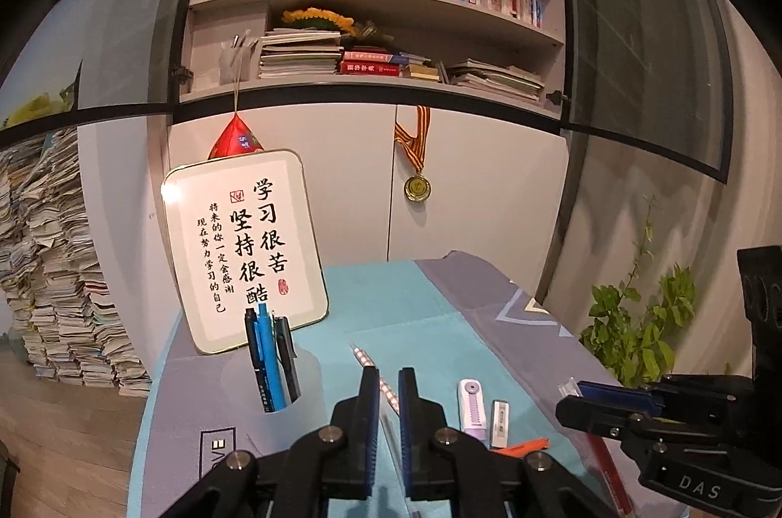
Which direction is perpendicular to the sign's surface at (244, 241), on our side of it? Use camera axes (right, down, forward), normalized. x=0.52, y=-0.04, z=-0.85
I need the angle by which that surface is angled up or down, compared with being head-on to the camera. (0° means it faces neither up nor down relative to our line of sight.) 6 degrees up.
